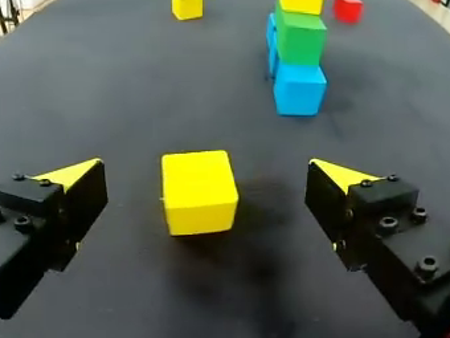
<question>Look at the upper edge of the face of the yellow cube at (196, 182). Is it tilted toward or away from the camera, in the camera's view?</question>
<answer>Away</answer>
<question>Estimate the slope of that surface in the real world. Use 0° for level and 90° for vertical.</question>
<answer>4°</answer>
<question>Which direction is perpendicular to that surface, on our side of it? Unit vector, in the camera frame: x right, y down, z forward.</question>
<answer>[0.07, -0.54, -0.84]</answer>
